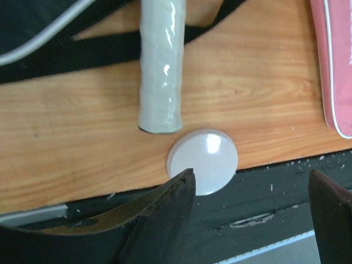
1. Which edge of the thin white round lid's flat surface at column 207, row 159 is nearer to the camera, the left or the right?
Left
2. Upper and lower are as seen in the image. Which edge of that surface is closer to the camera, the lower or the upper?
Upper
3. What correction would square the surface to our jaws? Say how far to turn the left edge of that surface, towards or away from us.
Turn it away from us by 24°
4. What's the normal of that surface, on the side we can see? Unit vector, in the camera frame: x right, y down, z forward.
[0.15, 0.33, -0.93]
